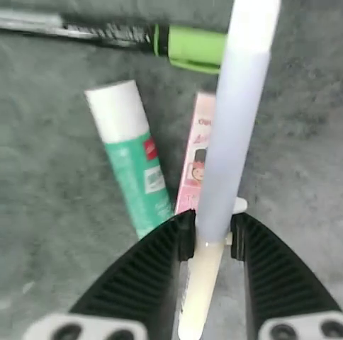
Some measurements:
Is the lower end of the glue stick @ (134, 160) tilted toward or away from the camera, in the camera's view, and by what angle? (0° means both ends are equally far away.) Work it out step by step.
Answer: Ends: lower (156, 233); upper (110, 84)
Axis, upper to lower (right, down, forward): x=0.24, y=0.92, z=0.30
Result: away from the camera by 15°
